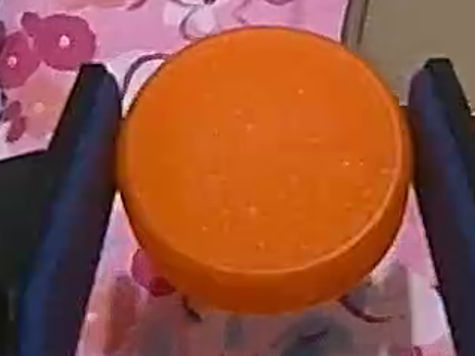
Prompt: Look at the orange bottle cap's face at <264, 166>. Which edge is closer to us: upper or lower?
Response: the lower edge

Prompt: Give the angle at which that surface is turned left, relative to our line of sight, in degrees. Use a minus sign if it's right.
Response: 1

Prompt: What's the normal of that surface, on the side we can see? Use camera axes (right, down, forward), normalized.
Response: (-0.04, -0.41, -0.91)

